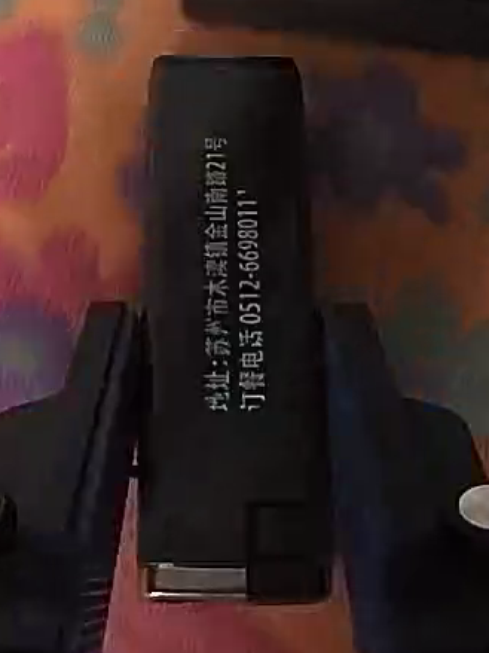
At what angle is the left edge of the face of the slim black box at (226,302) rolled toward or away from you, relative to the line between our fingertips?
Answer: 0 degrees
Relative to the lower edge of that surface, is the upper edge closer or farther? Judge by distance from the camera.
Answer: Farther
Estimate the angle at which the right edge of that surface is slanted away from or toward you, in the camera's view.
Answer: Away by 2 degrees
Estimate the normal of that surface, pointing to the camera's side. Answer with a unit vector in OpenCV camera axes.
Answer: x=0.04, y=-0.37, z=-0.93
